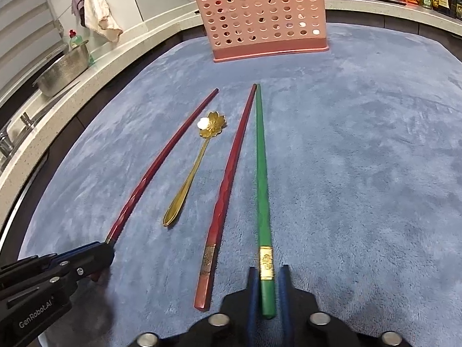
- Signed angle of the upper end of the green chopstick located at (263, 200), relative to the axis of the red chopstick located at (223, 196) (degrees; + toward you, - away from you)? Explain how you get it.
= Ends: upper (258, 83); lower (269, 318)
Axis, lower to upper (right, down, forward): (0.05, -0.73, 0.68)
Other ends: upper (255, 84); lower (200, 310)
Other axis, lower to upper: (0.18, -0.74, 0.65)
Result: -1
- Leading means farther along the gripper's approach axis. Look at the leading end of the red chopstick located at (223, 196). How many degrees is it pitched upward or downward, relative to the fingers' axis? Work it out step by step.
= Ends: upper (255, 84); lower (200, 310)
Axis, lower to upper (right, down, forward): (0.18, -0.74, 0.65)
Fingers: (0.16, -0.07, 0.98)
Result: 44° up.
